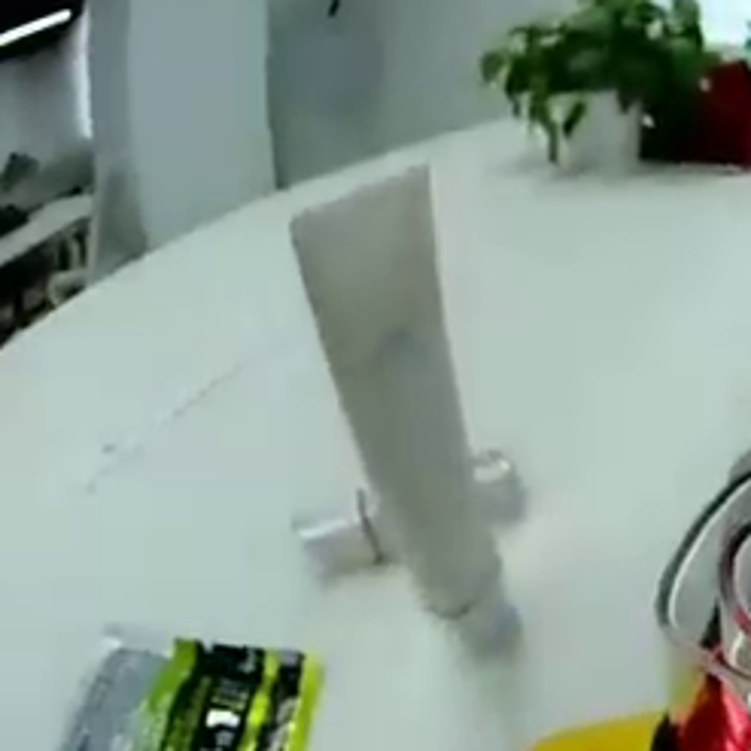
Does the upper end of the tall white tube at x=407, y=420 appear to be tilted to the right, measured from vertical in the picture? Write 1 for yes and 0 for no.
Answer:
0
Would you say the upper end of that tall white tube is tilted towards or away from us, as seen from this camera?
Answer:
towards
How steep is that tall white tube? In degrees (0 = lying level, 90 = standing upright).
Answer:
87 degrees
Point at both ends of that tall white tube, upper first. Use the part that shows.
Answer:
x=361, y=181 and x=487, y=649
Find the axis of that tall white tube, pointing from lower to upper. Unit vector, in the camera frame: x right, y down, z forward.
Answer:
(-0.25, -0.88, -0.40)
